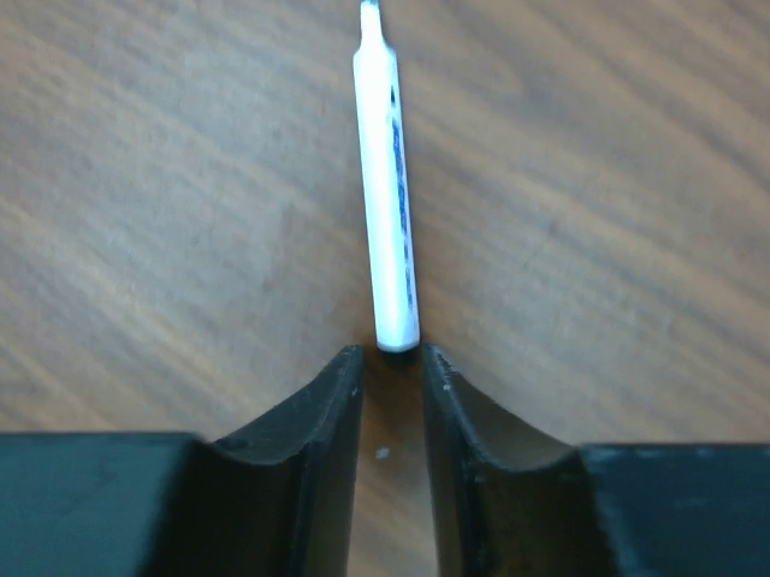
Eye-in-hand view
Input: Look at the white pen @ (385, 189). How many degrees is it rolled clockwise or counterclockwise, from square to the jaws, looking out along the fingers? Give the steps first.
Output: Ends: upper (369, 0); lower (399, 352)
Axis, lower to upper (right, down, forward): x=-0.09, y=-0.99, z=-0.12
Fingers: x=0.01, y=-0.76, z=0.65
Result: 6 degrees CCW
